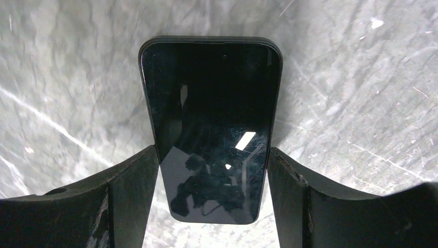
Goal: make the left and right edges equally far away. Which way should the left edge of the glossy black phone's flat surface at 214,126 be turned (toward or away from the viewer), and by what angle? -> turn it 4° toward the viewer
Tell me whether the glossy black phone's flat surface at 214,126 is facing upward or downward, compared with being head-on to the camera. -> down
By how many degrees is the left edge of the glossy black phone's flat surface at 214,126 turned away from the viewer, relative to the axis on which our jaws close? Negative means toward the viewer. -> 1
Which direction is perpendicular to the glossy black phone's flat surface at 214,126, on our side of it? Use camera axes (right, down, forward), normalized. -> x=-0.04, y=0.53, z=-0.84
